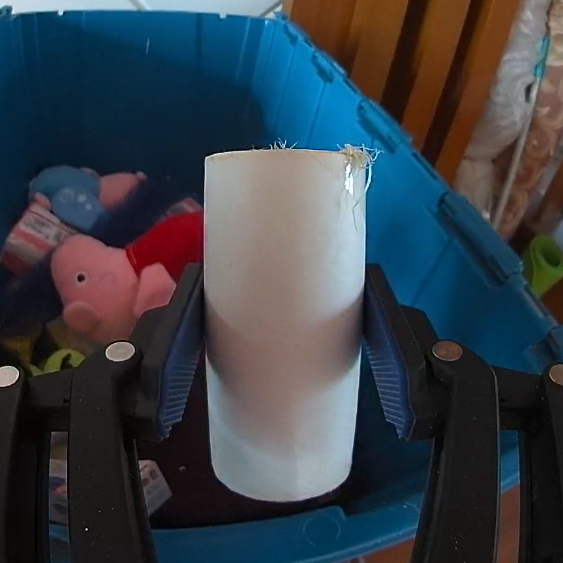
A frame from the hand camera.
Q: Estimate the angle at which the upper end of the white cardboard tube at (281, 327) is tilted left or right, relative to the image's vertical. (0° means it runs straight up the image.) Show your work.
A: Ends: upper (286, 149); lower (276, 501)
Result: 2 degrees right.
